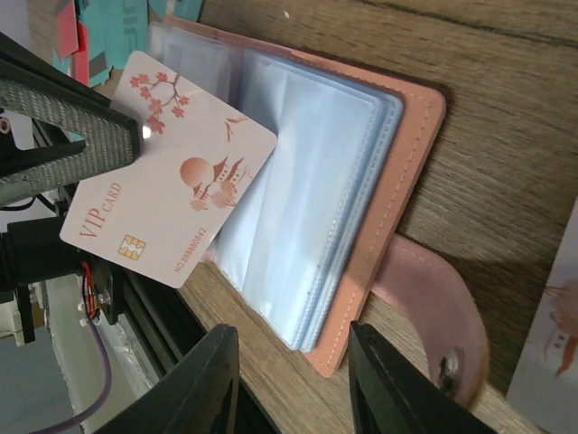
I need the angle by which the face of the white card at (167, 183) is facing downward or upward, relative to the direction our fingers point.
Downward by 6 degrees.

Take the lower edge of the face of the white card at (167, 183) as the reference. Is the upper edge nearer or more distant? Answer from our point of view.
Nearer.

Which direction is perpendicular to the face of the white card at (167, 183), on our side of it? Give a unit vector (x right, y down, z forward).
(-0.01, 0.51, -0.86)

